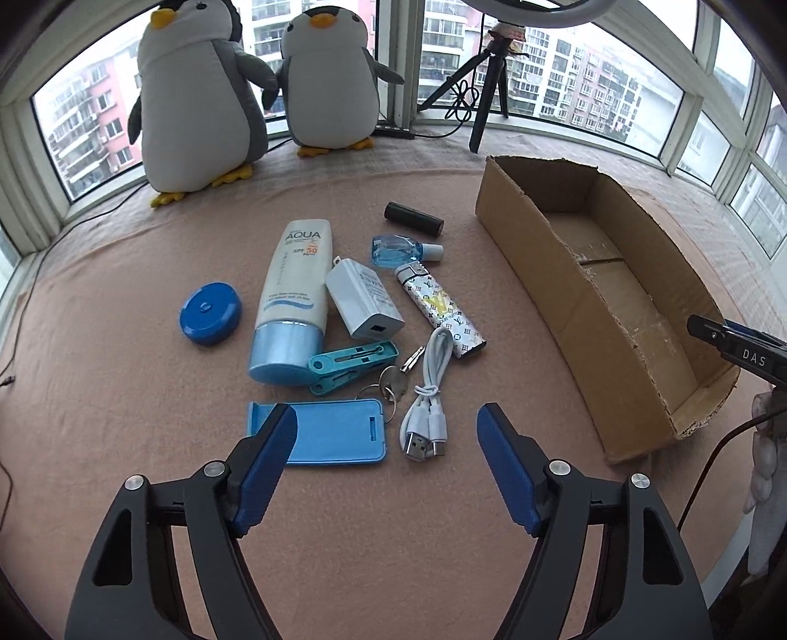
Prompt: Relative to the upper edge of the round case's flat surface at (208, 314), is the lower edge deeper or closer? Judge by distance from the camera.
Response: Closer

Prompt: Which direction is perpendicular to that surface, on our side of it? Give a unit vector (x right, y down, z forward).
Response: x=0.06, y=-0.56, z=-0.83

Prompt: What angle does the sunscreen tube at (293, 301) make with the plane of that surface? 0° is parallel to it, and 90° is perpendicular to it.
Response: 2 deg

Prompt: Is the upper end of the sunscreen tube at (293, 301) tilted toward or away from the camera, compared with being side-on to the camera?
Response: Away

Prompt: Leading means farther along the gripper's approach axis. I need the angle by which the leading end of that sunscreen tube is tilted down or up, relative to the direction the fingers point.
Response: 40 deg up

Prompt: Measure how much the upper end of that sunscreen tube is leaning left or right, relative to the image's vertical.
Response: 10 deg right

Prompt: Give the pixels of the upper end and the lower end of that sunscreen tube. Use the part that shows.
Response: (311, 216) and (280, 386)

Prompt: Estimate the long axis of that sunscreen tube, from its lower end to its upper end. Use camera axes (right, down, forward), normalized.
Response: x=-0.06, y=-0.81, z=0.58

